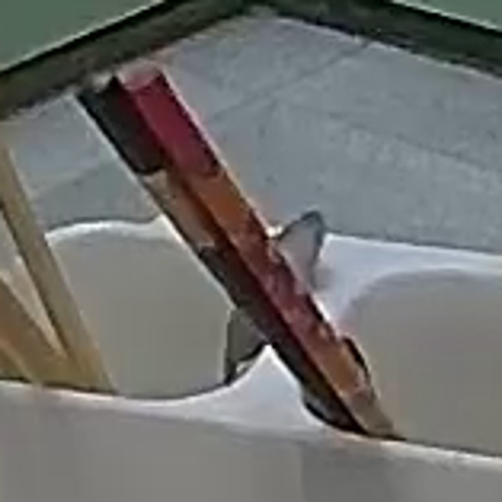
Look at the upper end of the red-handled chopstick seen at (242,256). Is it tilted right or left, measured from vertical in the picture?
left
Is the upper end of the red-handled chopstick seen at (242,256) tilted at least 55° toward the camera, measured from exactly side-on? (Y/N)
N
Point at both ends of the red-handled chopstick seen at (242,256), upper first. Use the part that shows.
(105,72) and (380,439)
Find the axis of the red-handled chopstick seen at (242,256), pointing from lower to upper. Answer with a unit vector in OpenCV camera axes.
(-0.45, -0.60, -0.66)
